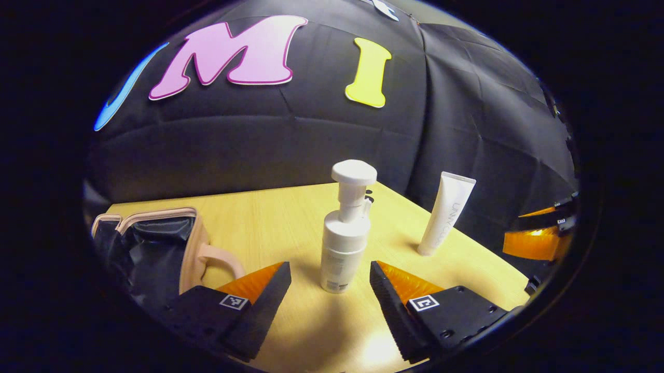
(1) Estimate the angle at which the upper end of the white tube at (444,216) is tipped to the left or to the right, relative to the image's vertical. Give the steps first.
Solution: Ends: upper (458,174); lower (424,256)
Result: 23° to the right
